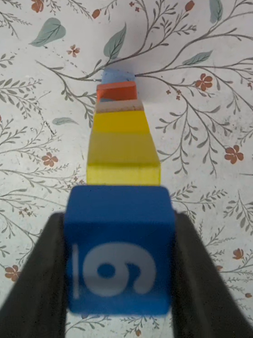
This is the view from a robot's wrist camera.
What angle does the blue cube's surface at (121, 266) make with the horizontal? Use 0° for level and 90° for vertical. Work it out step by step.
Normal (right, down, forward): [0.01, 0.51, -0.86]
Up: [0.05, 0.48, -0.88]
Result: 3 degrees
